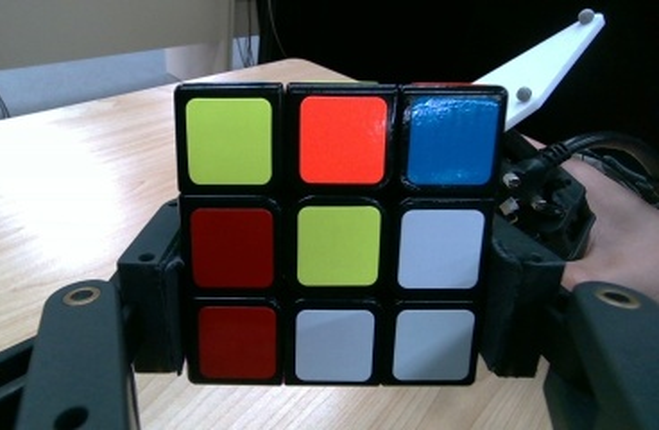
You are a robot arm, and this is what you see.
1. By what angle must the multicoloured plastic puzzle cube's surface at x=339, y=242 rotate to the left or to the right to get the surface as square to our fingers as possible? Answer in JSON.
{"turn": "right", "degrees": 5}
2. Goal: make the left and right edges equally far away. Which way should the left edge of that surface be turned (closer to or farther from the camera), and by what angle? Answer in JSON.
{"turn": "farther", "degrees": 4}
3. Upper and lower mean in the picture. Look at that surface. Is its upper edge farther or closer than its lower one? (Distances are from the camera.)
Closer.
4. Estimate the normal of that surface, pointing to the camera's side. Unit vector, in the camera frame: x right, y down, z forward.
x=0.05, y=0.17, z=-0.98
